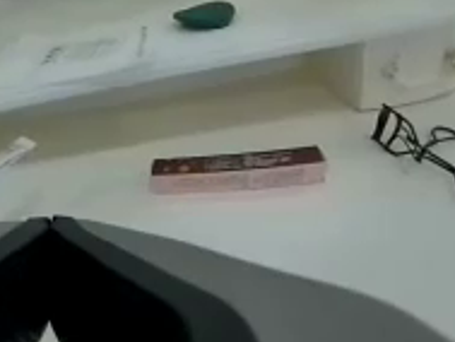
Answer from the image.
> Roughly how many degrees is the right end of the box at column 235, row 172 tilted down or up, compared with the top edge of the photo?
Up by 4 degrees
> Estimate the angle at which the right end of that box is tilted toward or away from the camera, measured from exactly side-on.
Away from the camera by 2 degrees
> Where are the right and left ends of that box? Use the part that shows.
column 326, row 163 and column 150, row 176
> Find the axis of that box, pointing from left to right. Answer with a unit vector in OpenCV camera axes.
(1.00, -0.07, 0.02)
